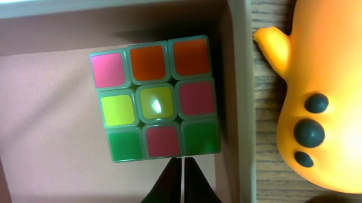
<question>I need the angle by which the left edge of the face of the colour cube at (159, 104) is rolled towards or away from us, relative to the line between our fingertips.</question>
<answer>4 degrees away.</answer>
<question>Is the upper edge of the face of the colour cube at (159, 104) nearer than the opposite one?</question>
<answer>Yes.</answer>
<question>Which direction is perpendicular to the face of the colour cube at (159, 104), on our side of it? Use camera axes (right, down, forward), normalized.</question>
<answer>x=-0.07, y=0.14, z=-0.99</answer>
